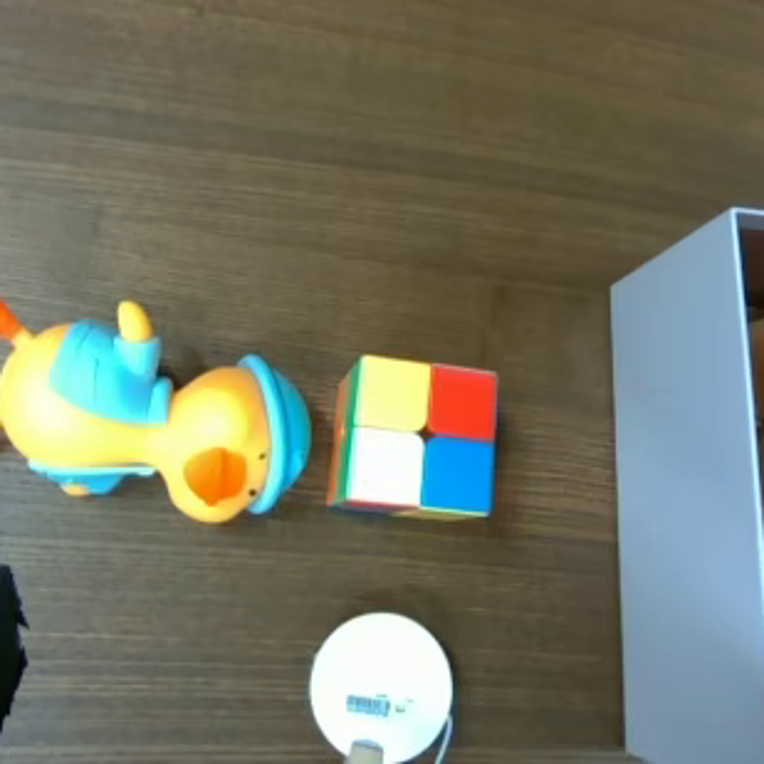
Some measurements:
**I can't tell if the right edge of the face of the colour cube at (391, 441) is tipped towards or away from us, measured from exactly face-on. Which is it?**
away

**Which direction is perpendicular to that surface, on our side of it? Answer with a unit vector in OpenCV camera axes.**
[0.19, -0.20, -0.96]

